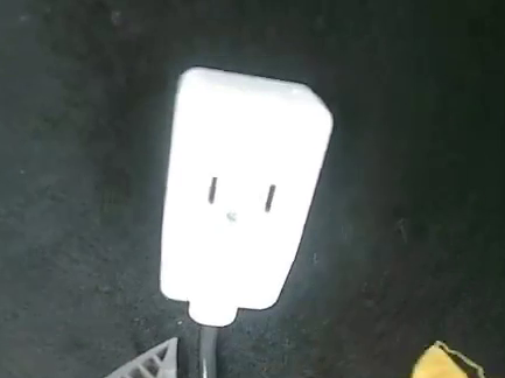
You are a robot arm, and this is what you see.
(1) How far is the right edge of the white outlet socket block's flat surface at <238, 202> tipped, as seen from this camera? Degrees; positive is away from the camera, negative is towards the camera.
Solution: 4
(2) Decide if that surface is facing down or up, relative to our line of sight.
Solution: Down
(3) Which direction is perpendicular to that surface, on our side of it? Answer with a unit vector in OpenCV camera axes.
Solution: [0.08, 0.44, -0.90]
